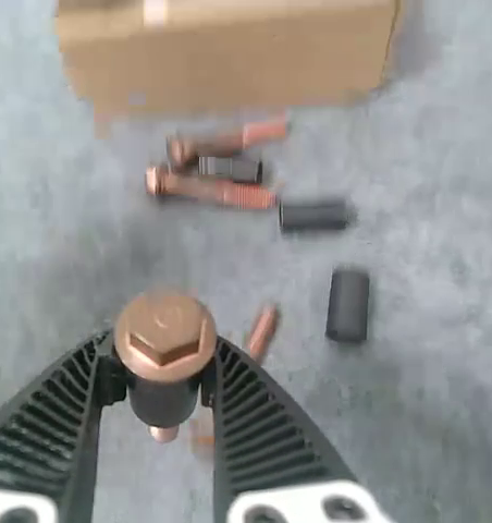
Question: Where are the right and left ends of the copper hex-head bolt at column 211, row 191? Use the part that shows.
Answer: column 277, row 202 and column 145, row 179

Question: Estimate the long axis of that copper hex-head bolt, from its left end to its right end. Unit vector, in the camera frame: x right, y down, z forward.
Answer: [0.97, 0.21, -0.14]

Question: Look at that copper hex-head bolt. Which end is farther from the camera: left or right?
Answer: The left end

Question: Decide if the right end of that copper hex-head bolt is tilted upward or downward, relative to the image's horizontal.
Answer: Downward

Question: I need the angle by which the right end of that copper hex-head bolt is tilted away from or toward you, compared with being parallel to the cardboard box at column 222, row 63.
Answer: Toward me by 7 deg

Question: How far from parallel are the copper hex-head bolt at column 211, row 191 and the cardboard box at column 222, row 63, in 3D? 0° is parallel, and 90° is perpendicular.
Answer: 11 deg

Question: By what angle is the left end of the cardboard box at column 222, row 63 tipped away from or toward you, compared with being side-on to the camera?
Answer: Away from me by 6 deg

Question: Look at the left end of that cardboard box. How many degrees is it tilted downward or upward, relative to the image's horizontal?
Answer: Downward by 1 deg

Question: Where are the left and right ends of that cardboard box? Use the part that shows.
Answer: column 59, row 66 and column 391, row 60

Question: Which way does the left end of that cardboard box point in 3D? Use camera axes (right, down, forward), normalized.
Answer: [-1.00, -0.04, 0.04]

